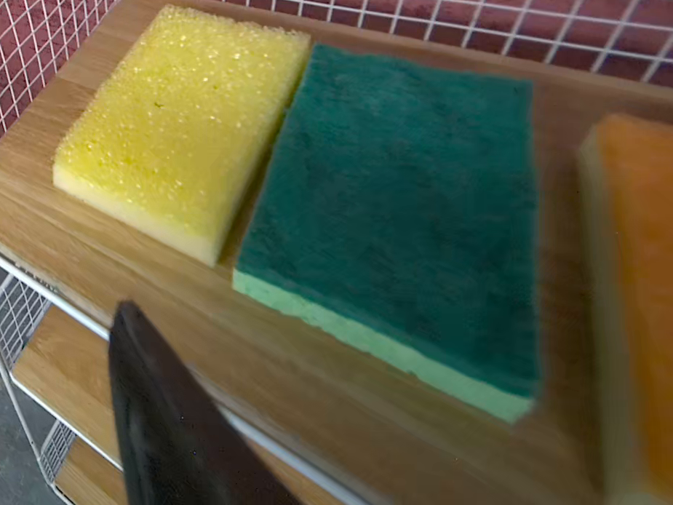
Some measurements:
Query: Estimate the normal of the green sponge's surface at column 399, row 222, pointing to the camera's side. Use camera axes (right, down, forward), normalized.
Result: (0.20, -0.56, -0.80)
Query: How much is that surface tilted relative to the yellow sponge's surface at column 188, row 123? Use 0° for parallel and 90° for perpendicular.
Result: 1 degree
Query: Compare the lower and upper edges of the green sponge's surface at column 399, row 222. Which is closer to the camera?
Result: lower
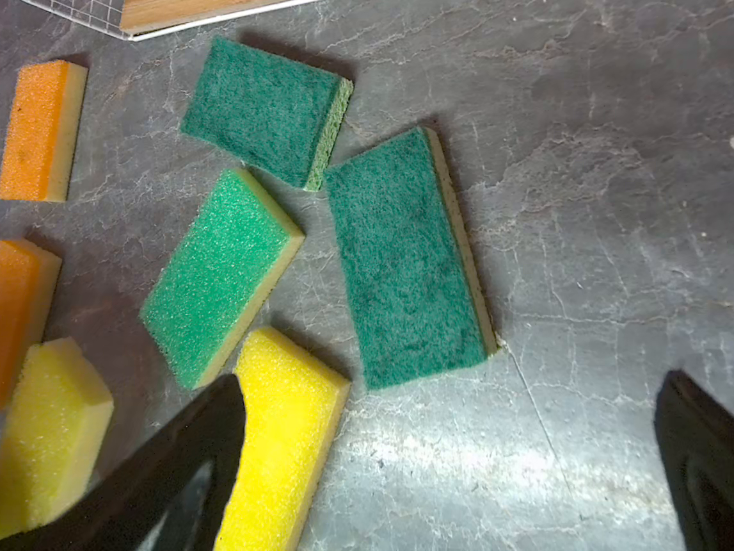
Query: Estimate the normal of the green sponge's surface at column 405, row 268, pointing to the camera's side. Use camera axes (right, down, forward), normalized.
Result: (-0.55, 0.06, -0.83)
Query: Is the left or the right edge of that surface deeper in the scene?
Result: left
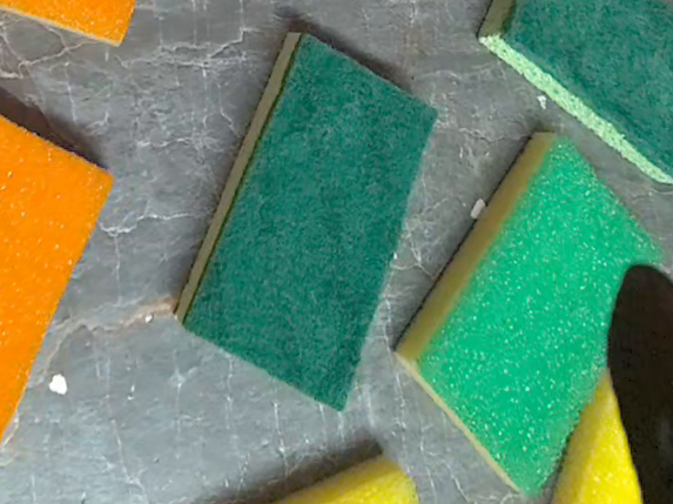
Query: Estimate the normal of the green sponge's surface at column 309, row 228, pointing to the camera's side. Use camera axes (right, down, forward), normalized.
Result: (0.40, 0.13, -0.91)
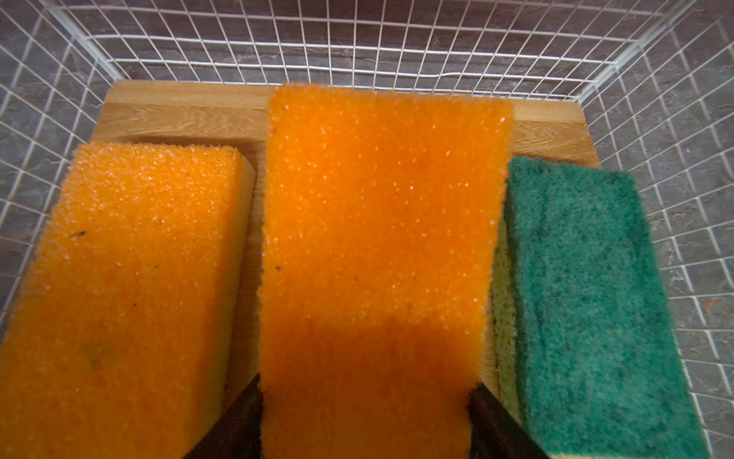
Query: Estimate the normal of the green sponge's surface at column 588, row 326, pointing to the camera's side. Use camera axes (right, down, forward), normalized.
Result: (0.08, -0.31, -0.95)
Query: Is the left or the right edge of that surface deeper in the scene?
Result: right
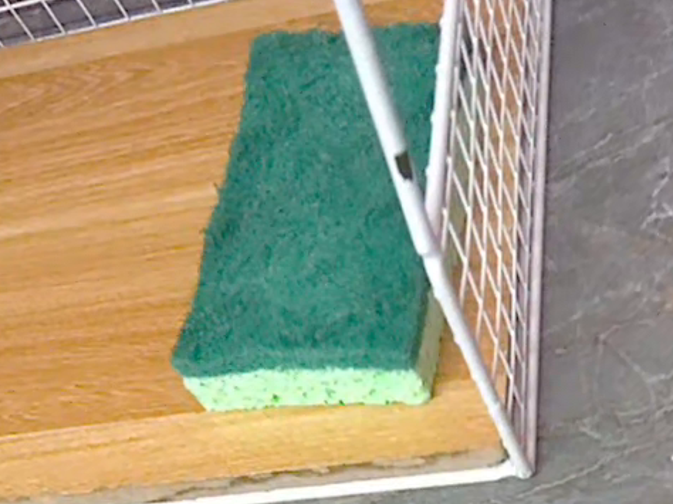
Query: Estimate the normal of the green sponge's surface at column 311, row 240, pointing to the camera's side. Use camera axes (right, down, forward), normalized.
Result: (-0.37, -0.69, -0.62)
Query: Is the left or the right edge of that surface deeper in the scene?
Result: left
